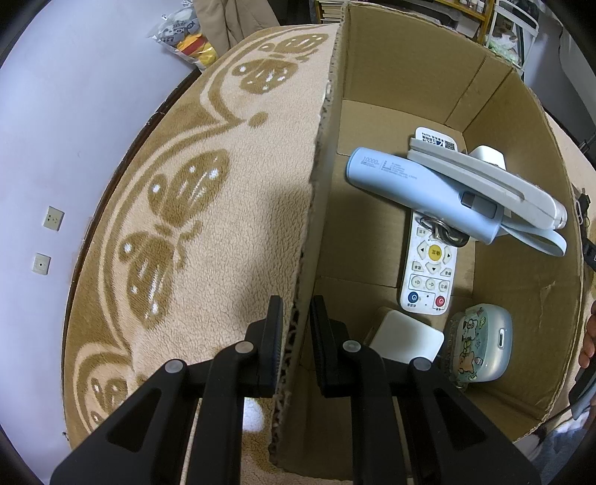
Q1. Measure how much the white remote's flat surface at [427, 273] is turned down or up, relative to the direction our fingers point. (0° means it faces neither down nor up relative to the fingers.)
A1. 20° up.

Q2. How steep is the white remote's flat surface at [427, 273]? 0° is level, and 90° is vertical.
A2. 11°.

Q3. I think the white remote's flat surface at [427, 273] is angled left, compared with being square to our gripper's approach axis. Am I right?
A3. Yep.

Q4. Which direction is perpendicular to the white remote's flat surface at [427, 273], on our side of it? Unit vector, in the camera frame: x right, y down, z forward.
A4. x=-0.11, y=-0.09, z=-0.99

